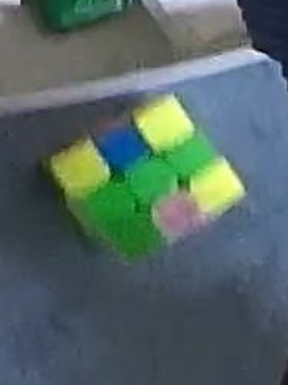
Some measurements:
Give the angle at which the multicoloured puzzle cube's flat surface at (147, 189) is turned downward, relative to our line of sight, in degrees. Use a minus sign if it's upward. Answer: 2
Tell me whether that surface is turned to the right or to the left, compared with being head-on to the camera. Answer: Right.
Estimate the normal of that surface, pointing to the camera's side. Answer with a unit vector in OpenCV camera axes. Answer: [0.22, 0.04, -0.98]
